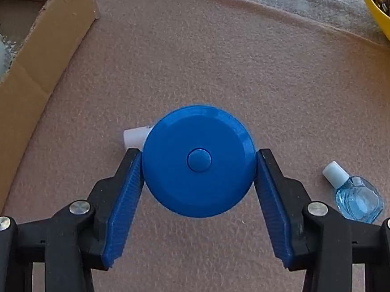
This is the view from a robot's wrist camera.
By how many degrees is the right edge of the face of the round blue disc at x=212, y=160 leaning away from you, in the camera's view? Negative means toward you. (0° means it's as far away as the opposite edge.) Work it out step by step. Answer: Normal (right, down, forward): [-0.01, -0.11, -0.99]
Result: 3
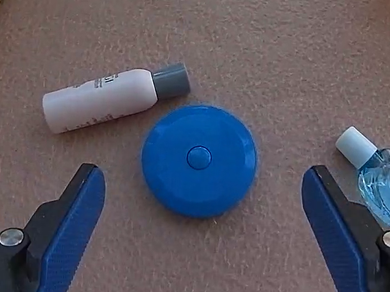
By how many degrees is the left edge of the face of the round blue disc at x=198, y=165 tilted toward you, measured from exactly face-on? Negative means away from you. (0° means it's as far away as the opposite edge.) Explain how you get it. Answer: Normal (right, down, forward): [-0.05, -0.26, -0.96]
Result: -2
